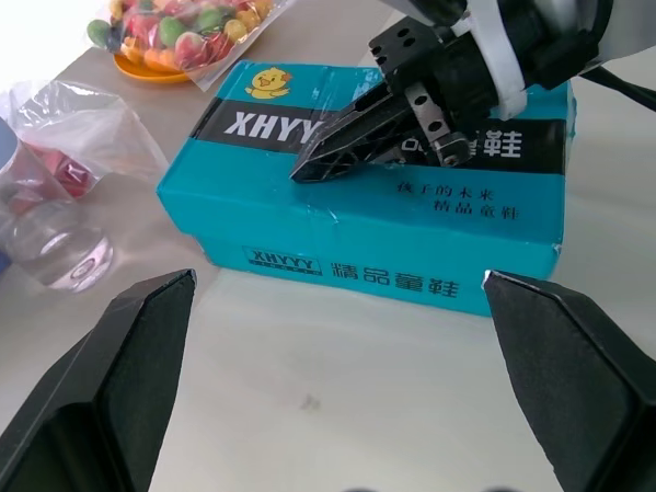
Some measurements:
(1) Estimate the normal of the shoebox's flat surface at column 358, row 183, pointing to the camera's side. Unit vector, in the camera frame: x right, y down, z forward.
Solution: (-0.15, -0.58, -0.80)
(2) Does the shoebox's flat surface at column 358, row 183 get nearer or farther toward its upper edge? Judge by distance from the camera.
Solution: Farther.
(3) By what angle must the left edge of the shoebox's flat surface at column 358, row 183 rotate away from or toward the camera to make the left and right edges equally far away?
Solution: Turn it toward the camera by 7 degrees.
